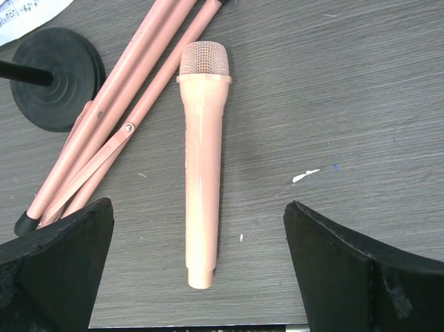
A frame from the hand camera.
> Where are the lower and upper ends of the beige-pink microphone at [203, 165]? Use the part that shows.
[201, 288] and [206, 41]
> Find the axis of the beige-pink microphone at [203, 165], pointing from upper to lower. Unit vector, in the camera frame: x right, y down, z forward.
x=-0.03, y=0.98, z=0.19
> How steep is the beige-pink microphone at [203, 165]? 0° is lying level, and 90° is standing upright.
5 degrees
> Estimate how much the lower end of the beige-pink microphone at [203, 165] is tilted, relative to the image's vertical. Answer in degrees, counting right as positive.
-1
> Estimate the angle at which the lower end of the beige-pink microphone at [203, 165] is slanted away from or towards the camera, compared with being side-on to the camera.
13 degrees away from the camera
